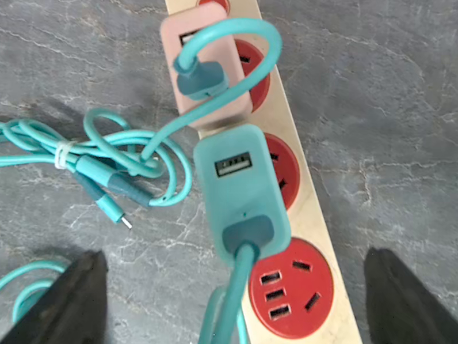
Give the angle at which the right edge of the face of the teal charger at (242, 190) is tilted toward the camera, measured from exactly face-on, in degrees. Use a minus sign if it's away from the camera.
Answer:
1
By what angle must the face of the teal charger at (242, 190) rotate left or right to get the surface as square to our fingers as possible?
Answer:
turn it right by 3°
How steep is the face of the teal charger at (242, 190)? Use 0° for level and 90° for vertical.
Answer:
2°
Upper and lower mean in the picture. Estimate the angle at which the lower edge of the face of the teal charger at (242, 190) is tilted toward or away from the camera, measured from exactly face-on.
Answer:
away by 2°
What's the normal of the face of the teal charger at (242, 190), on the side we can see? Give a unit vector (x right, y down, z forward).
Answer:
[-0.05, 0.00, -1.00]
